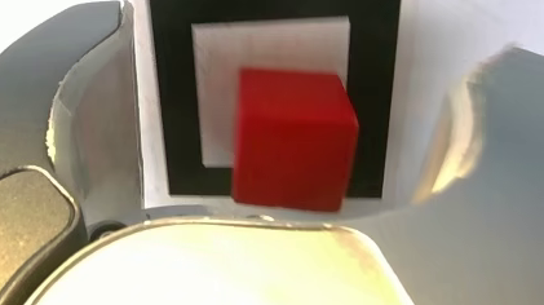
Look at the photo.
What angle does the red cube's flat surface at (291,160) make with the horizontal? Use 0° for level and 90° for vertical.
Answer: 1°
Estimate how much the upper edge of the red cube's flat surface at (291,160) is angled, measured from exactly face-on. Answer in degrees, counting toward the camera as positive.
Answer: 37
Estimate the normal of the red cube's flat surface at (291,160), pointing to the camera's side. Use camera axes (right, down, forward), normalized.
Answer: (0.06, 0.59, -0.81)
